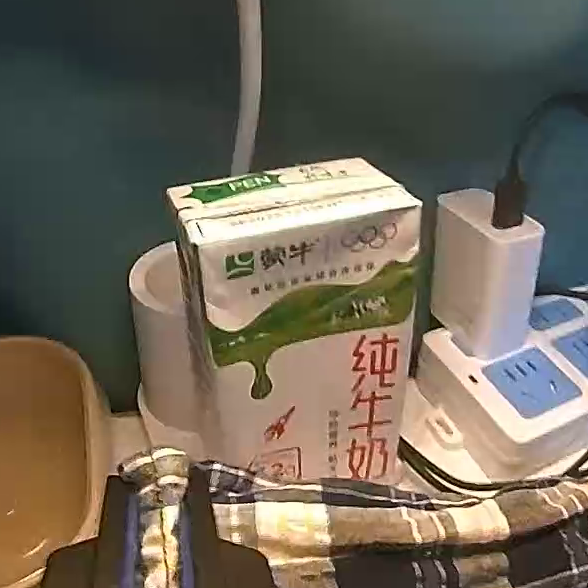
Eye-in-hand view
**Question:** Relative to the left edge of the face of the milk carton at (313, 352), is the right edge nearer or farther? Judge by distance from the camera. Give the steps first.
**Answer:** Normal (right, down, forward): x=0.32, y=0.47, z=-0.82
Result: Farther

